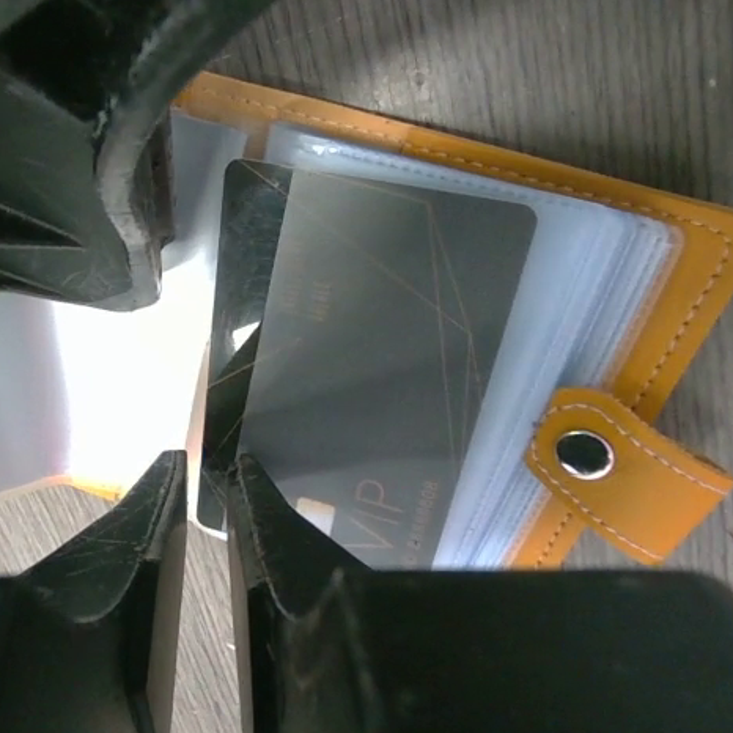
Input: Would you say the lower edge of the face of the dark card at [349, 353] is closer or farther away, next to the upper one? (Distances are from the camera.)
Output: farther away
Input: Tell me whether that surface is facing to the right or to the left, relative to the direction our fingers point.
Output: left
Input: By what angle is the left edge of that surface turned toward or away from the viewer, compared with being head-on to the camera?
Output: 11 degrees away
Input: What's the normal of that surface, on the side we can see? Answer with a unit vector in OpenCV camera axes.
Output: (-0.15, 0.34, -0.93)
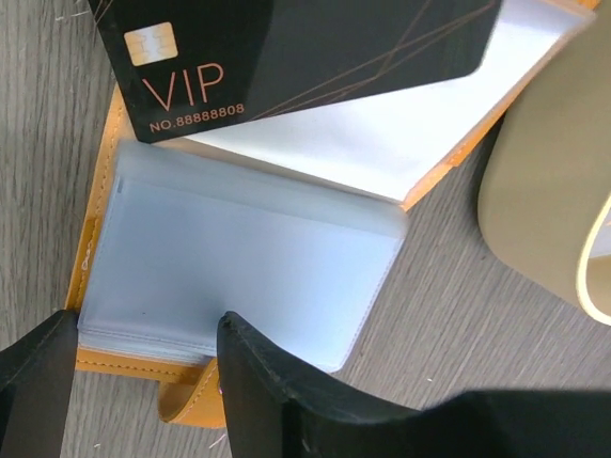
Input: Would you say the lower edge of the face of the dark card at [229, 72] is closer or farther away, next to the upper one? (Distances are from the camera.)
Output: farther away
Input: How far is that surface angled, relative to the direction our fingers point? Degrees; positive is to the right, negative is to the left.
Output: 6
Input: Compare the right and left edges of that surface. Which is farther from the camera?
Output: right
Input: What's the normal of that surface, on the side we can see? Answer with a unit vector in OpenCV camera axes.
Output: (0.30, 0.73, -0.61)
